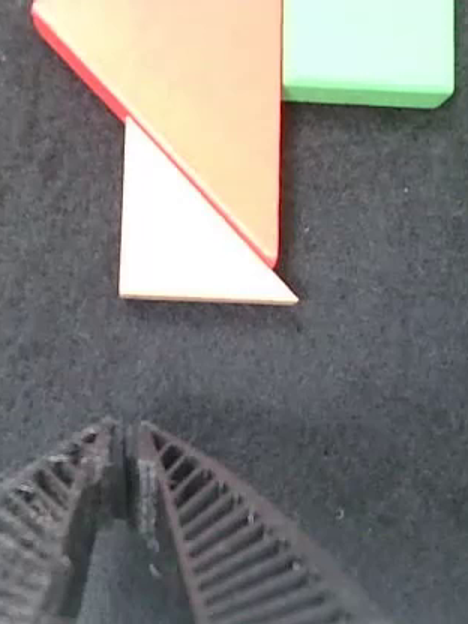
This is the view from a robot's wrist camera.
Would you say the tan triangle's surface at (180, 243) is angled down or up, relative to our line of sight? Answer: up
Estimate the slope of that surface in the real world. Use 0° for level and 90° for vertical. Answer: 1 deg
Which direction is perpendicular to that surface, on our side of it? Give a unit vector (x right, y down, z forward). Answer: [0.15, -0.13, -0.98]
